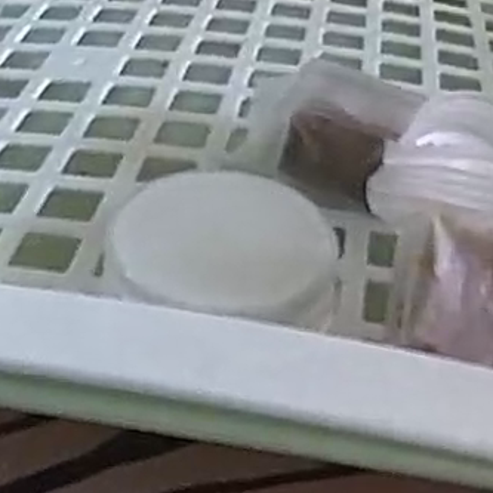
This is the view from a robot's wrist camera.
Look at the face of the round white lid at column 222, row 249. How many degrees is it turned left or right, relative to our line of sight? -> 3 degrees right
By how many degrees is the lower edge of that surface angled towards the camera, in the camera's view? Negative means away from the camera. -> 51
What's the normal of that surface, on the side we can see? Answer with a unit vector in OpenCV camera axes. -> x=0.05, y=-0.77, z=-0.63
